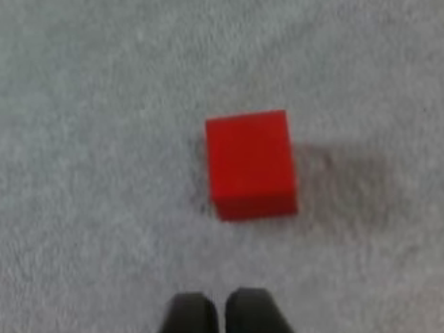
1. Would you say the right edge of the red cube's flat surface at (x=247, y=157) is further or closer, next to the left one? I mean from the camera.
closer
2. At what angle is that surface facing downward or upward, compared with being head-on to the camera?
up by 21°
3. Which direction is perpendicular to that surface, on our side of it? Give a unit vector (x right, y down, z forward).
x=-0.16, y=-0.35, z=-0.92
